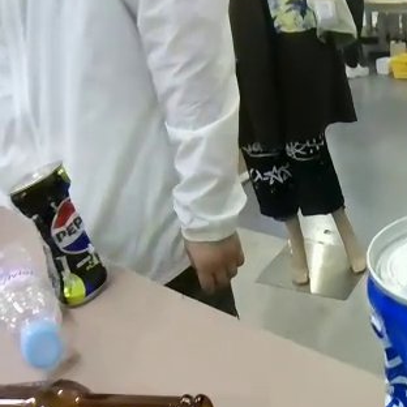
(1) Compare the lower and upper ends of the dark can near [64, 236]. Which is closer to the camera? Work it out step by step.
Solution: Ends: upper [37, 174]; lower [95, 297]
Axis, lower to upper (right, down, forward): [-0.30, -0.87, -0.40]
Result: Upper.
